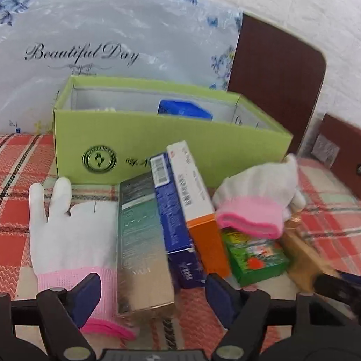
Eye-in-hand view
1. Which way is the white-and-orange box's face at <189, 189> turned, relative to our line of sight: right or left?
left
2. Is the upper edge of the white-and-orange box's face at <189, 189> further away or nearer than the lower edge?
further away
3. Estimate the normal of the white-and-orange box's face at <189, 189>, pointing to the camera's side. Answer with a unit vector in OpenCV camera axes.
(-0.28, -0.78, -0.56)
